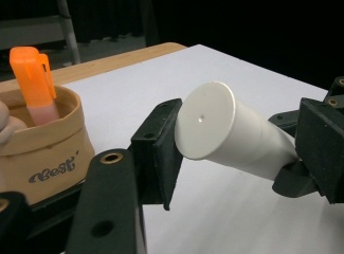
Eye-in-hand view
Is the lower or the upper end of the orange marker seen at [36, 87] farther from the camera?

The lower end

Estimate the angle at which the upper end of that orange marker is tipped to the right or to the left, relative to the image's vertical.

16 degrees to the left

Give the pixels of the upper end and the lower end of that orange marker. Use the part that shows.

[24, 47] and [46, 124]

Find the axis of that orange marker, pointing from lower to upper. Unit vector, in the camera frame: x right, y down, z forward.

x=0.07, y=-0.82, z=-0.57

